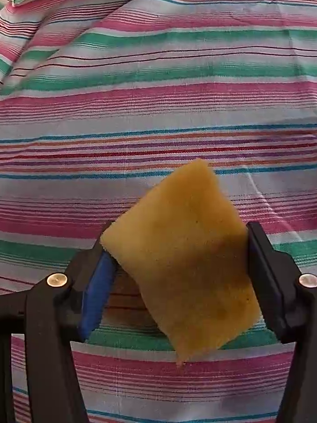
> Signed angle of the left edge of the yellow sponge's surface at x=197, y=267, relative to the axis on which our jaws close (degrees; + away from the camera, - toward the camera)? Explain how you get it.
Normal (right, down, forward): (-0.01, -0.04, -1.00)
Line between the fingertips: (1.00, 0.01, -0.08)
Result: -4
